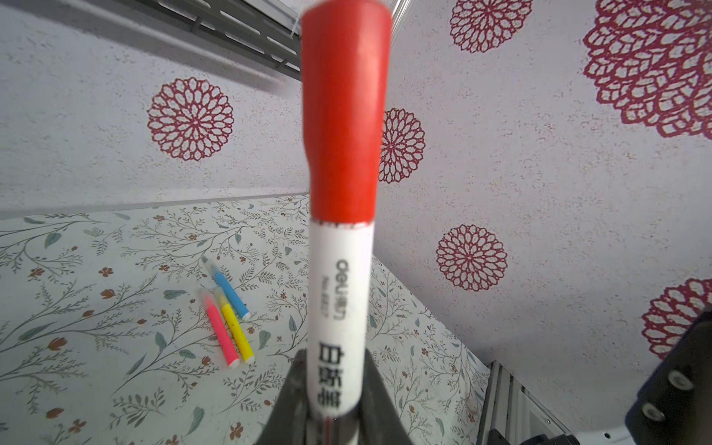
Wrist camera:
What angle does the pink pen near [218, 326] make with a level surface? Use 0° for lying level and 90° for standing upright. 1 deg
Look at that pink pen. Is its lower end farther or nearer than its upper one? nearer
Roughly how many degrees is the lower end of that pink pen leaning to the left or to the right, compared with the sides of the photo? 22 deg right
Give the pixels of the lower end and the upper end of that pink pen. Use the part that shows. [235, 366] and [202, 287]
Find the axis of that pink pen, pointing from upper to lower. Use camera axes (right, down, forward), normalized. x=0.63, y=0.63, z=-0.45
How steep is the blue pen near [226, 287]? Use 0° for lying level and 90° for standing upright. 4 deg
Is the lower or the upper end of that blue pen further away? upper
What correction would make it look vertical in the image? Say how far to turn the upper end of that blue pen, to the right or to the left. turn it 35 deg right
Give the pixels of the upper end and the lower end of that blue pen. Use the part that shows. [203, 255] and [248, 319]
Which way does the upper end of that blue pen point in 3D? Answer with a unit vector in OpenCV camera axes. x=-0.73, y=-0.58, z=0.37
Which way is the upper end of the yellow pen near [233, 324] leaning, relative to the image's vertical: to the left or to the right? left
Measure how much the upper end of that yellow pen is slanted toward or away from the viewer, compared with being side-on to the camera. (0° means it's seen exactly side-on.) 26 deg away
